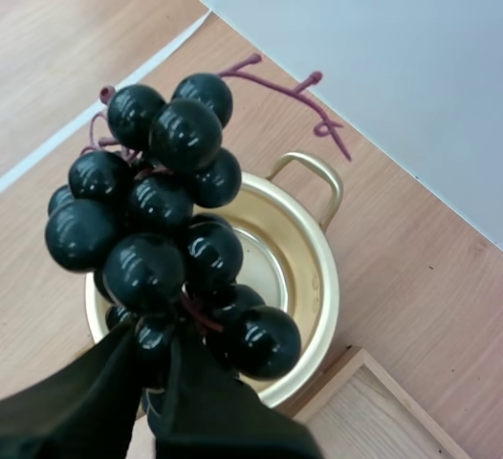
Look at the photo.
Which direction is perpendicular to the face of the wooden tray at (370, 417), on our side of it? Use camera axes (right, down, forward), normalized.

(0.05, -0.27, -0.96)

